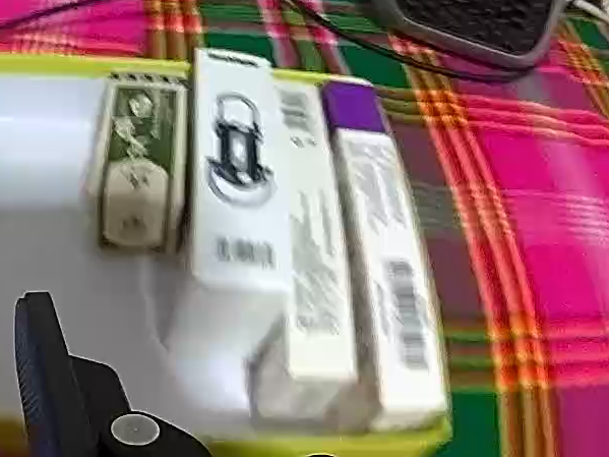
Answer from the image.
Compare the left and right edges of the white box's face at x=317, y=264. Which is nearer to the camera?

left

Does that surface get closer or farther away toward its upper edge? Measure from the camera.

farther away

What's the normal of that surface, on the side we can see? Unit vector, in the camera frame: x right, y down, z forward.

(0.28, -0.62, -0.73)

